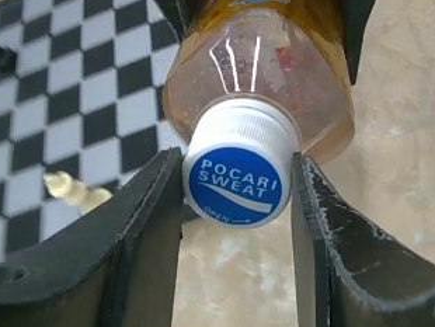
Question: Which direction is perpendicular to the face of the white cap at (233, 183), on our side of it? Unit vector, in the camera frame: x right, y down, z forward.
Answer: (-0.17, 0.52, -0.84)

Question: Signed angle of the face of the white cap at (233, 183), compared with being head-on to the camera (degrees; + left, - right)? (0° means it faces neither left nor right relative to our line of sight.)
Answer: 10

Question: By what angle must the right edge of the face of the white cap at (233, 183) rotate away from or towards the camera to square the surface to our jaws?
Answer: turn it away from the camera by 6 deg

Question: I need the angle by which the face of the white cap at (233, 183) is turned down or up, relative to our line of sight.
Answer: down by 34 deg

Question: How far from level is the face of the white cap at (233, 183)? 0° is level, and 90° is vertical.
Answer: 55 deg

